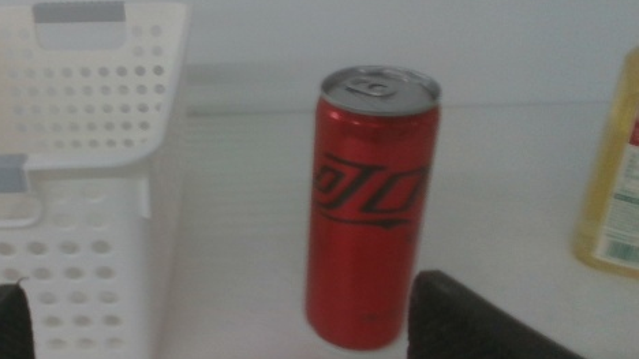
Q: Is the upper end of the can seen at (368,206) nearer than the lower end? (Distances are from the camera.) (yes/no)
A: yes
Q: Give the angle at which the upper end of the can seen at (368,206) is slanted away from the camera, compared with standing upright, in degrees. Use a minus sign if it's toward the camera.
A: -4
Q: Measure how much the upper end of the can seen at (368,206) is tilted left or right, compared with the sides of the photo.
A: right by 7 degrees
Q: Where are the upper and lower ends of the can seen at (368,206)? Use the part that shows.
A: (385,66) and (352,349)
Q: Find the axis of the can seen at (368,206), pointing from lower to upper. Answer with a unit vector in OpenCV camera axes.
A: [0.05, -0.83, -0.55]
